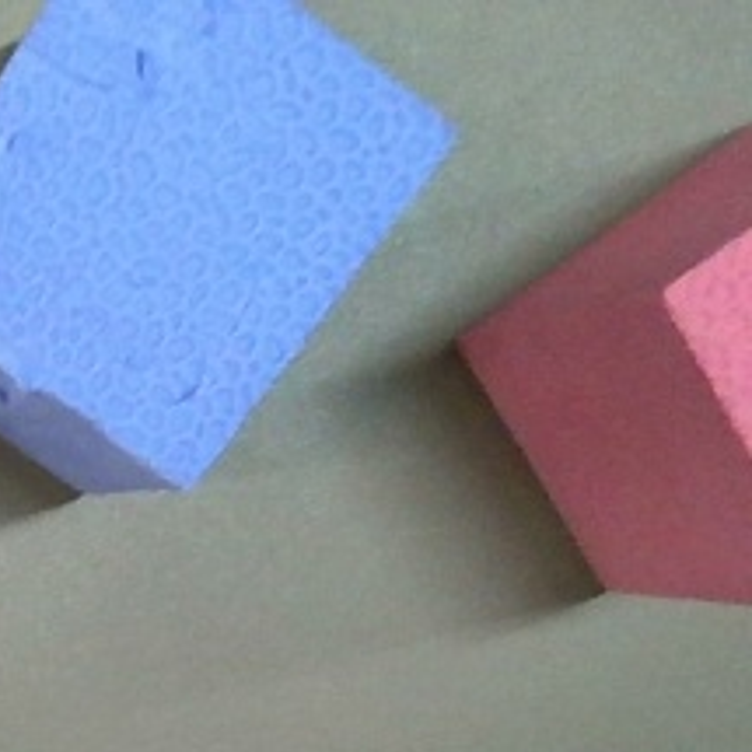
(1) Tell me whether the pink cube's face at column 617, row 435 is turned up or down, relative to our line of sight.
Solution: Down
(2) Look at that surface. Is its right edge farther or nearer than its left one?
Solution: Nearer
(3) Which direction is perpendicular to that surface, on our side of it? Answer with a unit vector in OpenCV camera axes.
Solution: x=-0.76, y=0.55, z=-0.35
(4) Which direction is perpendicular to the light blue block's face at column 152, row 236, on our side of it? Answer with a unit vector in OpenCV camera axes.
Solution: x=0.42, y=-0.05, z=-0.91
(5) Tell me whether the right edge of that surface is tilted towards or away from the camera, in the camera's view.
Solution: Away from the camera
